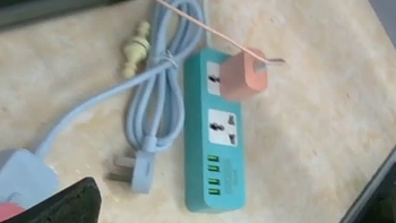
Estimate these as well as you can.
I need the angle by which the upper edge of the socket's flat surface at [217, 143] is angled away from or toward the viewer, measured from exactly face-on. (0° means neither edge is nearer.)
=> away by 16 degrees
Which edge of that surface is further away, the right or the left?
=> right
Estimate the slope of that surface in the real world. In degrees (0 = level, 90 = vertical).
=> 1 degree
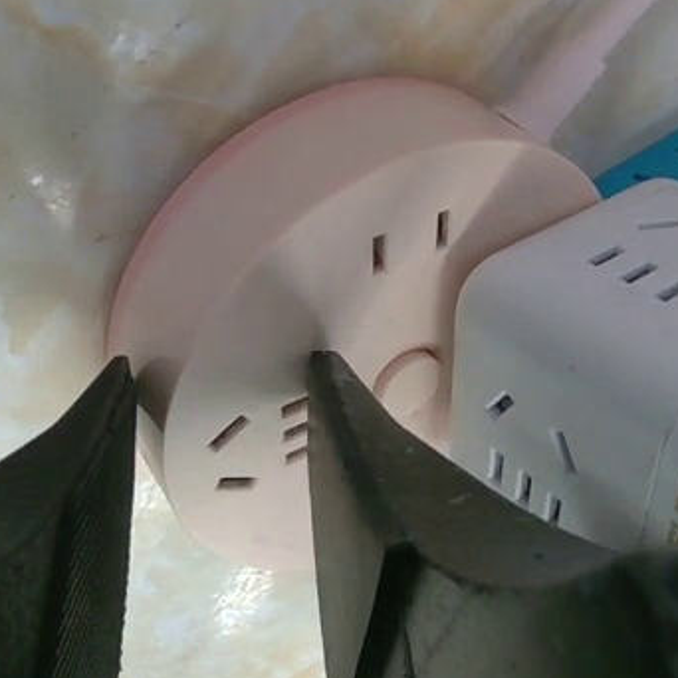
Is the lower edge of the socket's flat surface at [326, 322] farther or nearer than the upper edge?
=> farther
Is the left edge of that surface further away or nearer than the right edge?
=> nearer
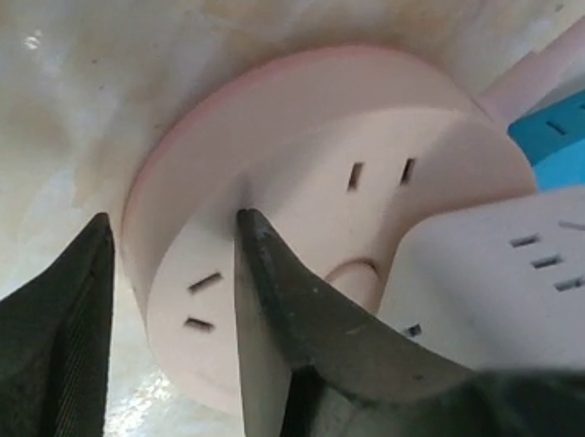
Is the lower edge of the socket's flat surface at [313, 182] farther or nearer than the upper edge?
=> farther
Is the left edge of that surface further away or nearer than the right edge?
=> nearer
